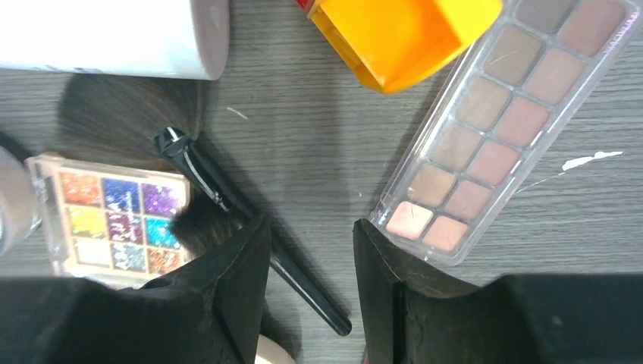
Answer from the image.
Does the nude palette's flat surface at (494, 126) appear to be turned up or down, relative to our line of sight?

down

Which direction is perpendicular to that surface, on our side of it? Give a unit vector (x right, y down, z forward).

x=-0.01, y=0.41, z=-0.91

